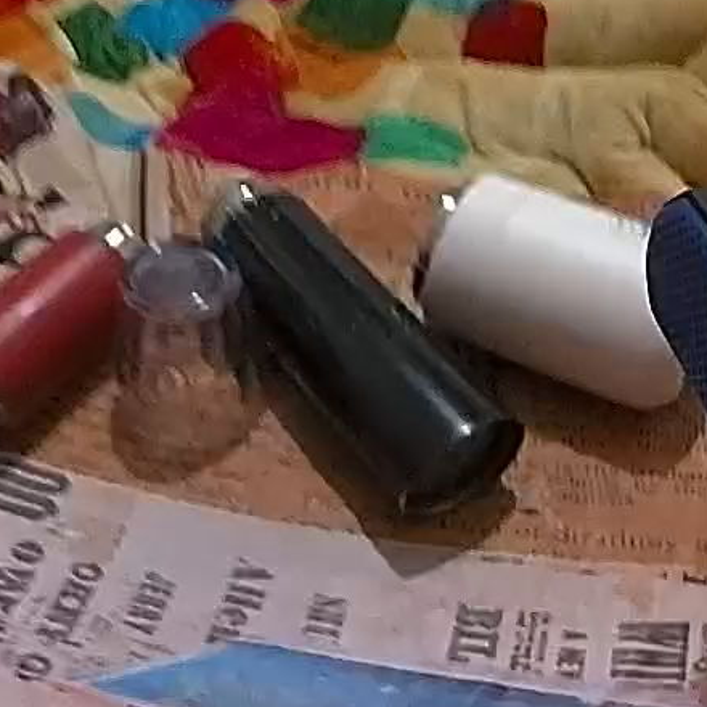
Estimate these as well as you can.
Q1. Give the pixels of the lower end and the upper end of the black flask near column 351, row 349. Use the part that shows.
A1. column 476, row 506 and column 228, row 188

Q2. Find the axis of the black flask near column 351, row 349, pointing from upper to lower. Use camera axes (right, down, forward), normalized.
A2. (0.51, 0.67, -0.54)

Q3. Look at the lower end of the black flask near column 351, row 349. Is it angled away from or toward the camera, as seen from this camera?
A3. Toward

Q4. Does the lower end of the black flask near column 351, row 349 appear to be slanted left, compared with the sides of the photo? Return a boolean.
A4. False

